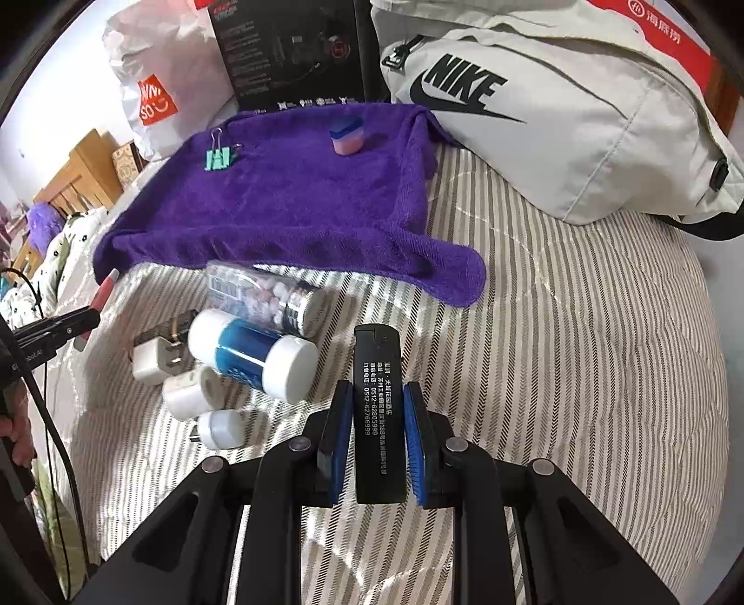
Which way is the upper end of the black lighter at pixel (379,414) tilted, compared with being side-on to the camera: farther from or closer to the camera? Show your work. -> Ends: upper (377,323); lower (381,504)
Axis, lower to upper (right, down, forward): x=0.00, y=-0.83, z=0.56
Result: farther
